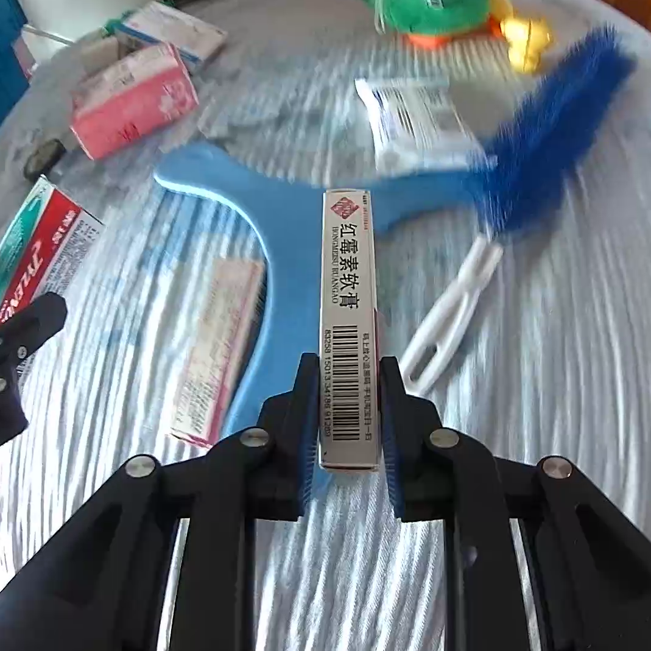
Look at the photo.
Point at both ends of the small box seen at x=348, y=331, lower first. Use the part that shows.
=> x=346, y=471 and x=350, y=189
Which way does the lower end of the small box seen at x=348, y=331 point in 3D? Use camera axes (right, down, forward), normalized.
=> (-0.04, 0.94, -0.35)
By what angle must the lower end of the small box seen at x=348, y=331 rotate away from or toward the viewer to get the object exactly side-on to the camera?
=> Turn it away from the viewer by 23°.
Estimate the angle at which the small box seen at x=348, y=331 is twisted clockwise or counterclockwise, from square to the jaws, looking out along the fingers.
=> Clockwise by 1°.
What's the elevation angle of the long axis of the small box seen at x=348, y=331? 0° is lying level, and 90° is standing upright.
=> 0°.
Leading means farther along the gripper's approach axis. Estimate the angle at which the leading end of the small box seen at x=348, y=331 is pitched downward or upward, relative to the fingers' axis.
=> Upward by 46°.
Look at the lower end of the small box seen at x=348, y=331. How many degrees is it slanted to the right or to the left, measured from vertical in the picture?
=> To the left by 1°.
